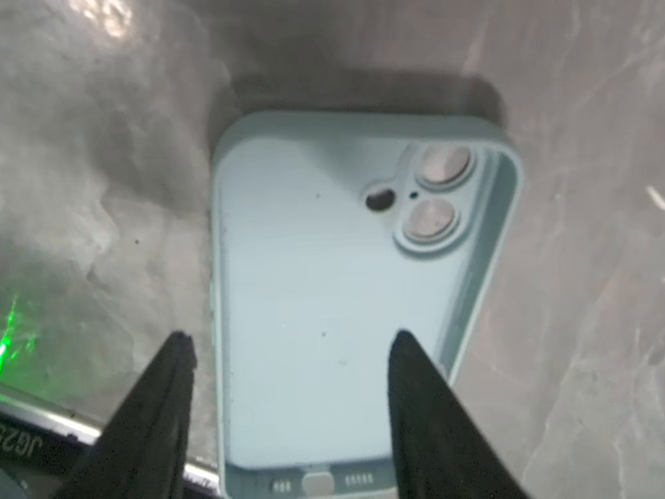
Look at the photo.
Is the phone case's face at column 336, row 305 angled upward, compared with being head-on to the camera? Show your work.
Normal (right, down, forward): x=0.18, y=0.70, z=-0.69
Result: no
